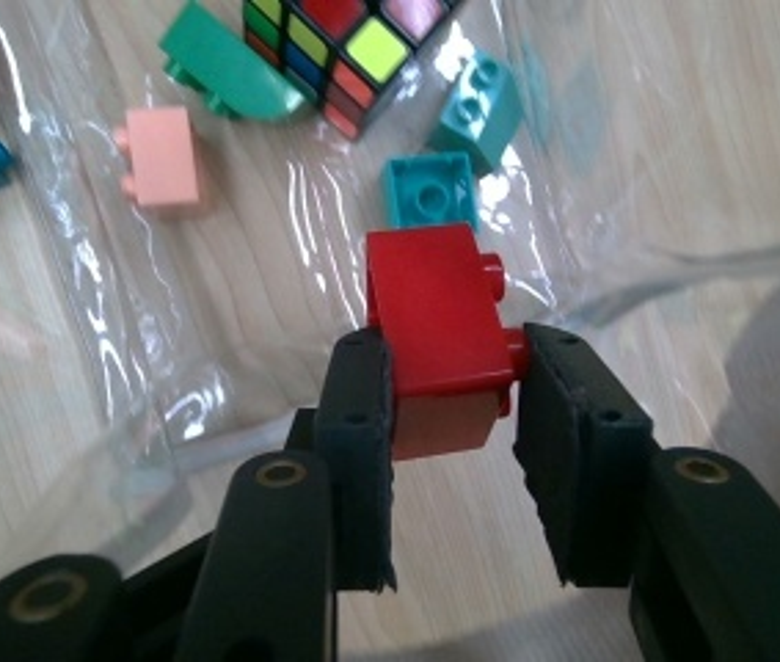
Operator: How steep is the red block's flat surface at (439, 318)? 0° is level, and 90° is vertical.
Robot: 33°
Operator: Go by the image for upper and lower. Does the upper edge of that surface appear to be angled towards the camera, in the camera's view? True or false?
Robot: false
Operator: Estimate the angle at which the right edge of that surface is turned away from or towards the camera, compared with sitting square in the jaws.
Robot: 0°
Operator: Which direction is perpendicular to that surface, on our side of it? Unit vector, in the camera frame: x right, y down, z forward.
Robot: [-0.02, -0.48, -0.88]
